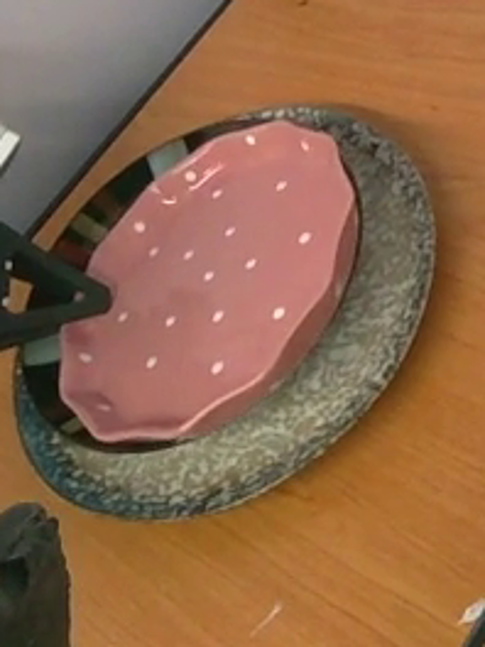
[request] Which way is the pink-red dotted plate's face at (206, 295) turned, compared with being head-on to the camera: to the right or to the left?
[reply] To the left.
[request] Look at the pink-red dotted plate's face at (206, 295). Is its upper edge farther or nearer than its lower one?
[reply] Farther.
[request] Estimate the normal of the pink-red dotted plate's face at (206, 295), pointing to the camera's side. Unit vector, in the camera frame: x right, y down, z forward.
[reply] (-0.50, -0.51, -0.70)
